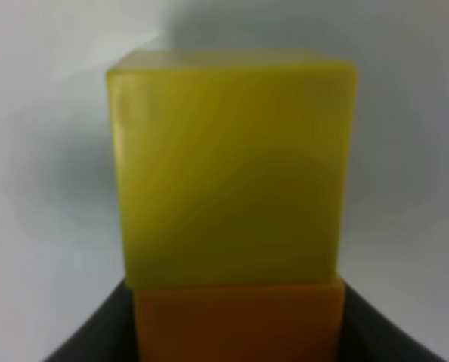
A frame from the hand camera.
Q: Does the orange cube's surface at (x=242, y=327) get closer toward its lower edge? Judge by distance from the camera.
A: Nope
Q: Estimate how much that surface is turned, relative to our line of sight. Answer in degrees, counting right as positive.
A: 6
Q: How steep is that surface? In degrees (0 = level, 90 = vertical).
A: 4 deg
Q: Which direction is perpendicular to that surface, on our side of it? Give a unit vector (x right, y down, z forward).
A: [0.06, 0.31, -0.95]
